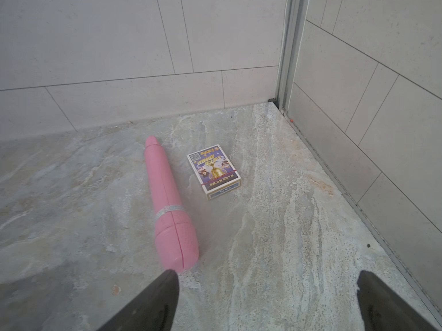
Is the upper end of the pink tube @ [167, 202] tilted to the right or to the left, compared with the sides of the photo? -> To the left.
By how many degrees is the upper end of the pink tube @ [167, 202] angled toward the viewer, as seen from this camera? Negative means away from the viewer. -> -47
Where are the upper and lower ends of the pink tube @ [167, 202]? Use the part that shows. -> [150, 136] and [183, 270]
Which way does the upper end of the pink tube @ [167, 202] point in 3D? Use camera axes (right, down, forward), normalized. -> [-0.35, -0.60, 0.72]
